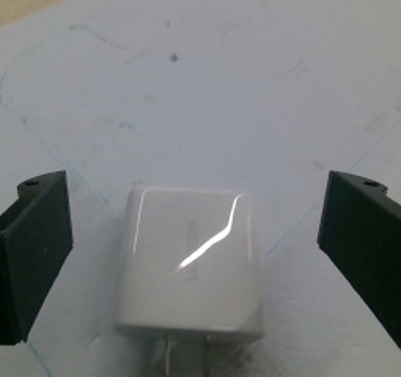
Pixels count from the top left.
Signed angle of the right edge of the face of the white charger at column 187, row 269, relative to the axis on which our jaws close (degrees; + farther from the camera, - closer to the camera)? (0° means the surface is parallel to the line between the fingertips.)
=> 2
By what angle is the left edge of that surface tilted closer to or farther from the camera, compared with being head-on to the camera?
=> 5 deg closer
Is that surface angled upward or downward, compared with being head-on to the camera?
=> Up
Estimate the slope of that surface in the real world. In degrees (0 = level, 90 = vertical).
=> 0 deg
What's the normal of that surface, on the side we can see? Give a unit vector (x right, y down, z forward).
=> [0.12, -0.53, -0.84]
